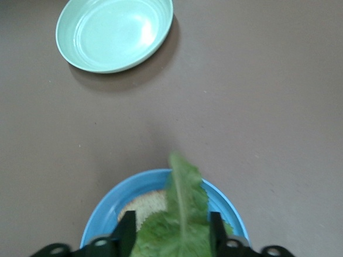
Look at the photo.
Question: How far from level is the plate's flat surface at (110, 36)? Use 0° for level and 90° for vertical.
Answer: 5 deg

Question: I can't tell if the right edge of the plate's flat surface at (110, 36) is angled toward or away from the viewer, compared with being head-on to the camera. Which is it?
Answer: toward

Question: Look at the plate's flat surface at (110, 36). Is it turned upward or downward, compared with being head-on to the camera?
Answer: up

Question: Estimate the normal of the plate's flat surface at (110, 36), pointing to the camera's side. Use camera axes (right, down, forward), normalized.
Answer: x=-0.14, y=-0.29, z=-0.95

